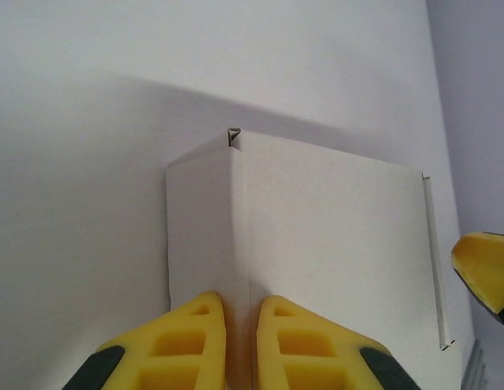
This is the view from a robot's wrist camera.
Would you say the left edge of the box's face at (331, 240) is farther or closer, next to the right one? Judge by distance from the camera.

closer

